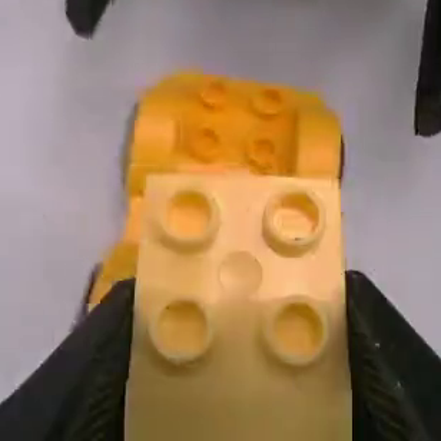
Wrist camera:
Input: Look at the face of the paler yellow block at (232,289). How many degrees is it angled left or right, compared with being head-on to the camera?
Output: 1 degree left
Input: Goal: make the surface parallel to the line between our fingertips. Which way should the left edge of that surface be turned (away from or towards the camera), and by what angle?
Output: 0 degrees
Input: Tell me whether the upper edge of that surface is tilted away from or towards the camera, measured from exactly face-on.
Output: away
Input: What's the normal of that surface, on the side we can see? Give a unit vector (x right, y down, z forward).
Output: [-0.03, -0.28, -0.96]
